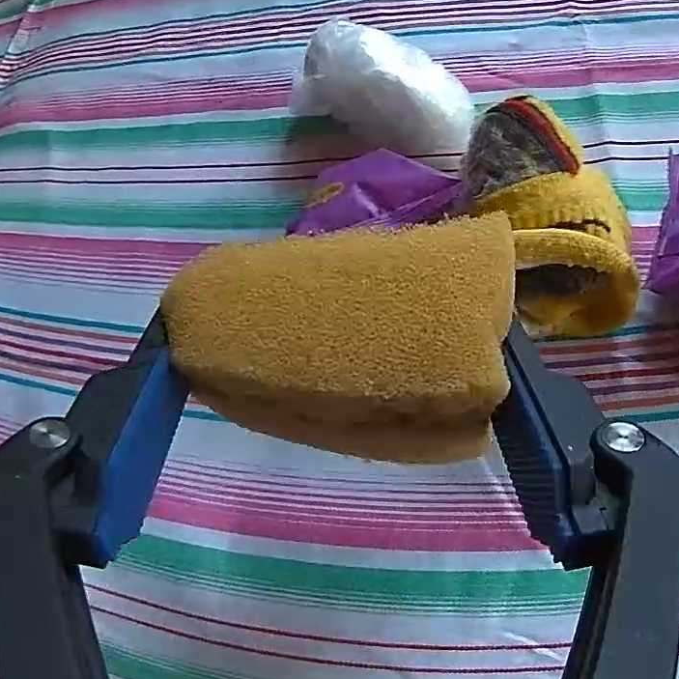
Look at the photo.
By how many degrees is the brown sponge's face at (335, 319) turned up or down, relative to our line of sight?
25° up
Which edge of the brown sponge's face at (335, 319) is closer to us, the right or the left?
Right
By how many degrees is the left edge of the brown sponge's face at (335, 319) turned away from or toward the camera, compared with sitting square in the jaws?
12° away
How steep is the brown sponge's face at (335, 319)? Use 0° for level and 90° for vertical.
3°
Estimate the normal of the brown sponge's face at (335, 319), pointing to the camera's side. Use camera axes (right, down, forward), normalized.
[-0.20, -0.38, -0.90]
